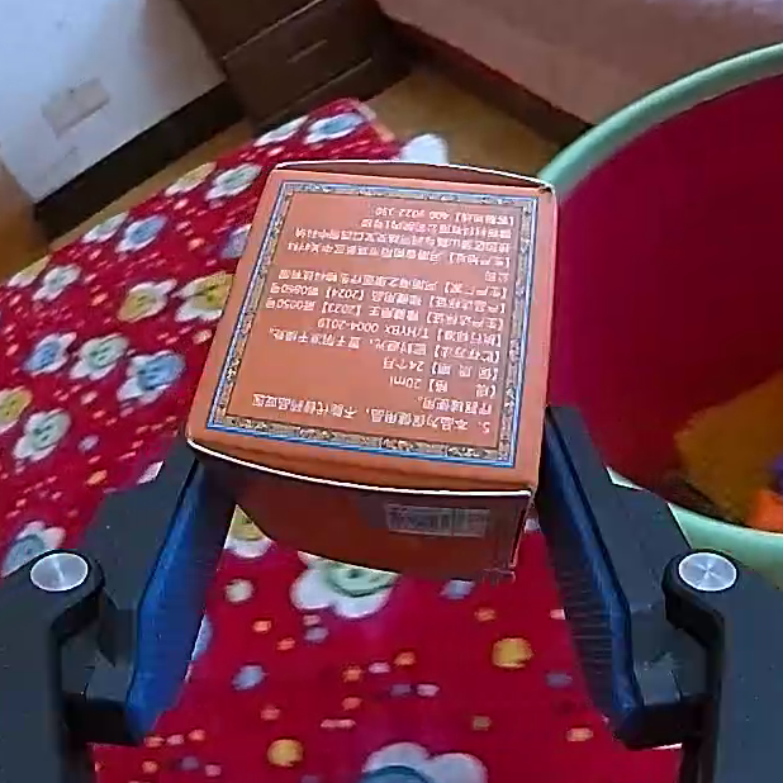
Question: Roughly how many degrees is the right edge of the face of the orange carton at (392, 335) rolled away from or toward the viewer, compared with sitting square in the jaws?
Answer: toward by 7 degrees

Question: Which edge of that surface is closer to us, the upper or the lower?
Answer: lower

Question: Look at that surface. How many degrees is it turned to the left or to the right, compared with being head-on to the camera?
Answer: left by 7 degrees

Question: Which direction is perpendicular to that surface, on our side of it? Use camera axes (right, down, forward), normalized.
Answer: (-0.11, -0.36, -0.92)

